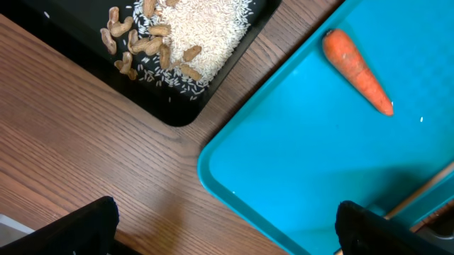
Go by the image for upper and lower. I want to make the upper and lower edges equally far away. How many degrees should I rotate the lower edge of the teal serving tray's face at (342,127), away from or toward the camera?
turn it toward the camera by 21°
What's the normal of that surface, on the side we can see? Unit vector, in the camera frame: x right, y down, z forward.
(0.00, 0.32, -0.95)
